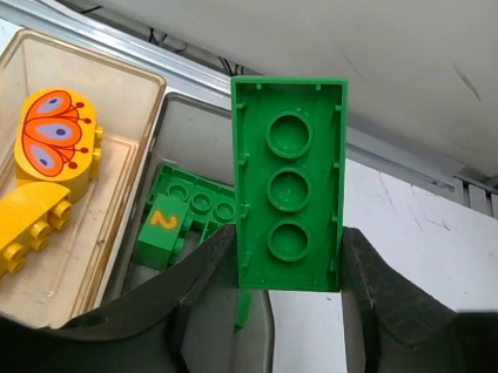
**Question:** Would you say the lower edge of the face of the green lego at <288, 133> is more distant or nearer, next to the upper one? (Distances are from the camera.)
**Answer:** More distant

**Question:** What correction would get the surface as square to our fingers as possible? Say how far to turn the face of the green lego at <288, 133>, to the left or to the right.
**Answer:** Turn it 4 degrees left

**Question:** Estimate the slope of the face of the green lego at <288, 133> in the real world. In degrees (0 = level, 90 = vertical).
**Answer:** 50 degrees

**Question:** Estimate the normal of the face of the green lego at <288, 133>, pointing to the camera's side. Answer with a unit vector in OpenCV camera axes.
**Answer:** x=-0.08, y=0.25, z=-0.96

